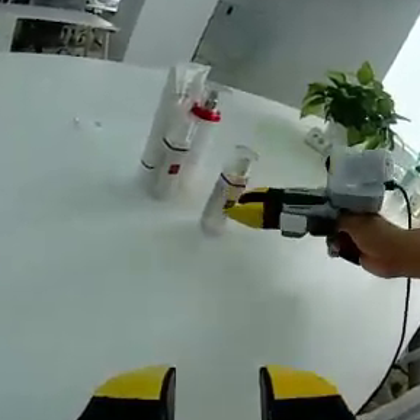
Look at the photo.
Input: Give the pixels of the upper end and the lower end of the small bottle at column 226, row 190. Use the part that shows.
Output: column 247, row 147 and column 206, row 232
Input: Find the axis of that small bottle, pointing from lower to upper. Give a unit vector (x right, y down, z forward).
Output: (0.38, -0.80, -0.46)
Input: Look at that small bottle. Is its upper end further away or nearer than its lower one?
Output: nearer
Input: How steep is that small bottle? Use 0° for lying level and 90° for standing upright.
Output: 85°
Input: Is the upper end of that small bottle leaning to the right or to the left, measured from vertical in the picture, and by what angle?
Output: 26° right
